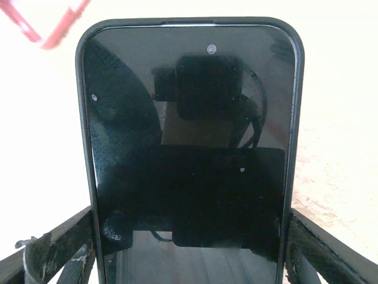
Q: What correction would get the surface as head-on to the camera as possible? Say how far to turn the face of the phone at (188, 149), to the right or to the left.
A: Turn it 3 degrees to the right
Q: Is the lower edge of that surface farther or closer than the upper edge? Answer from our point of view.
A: Farther
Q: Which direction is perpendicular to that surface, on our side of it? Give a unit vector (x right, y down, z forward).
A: x=-0.04, y=0.23, z=-0.97
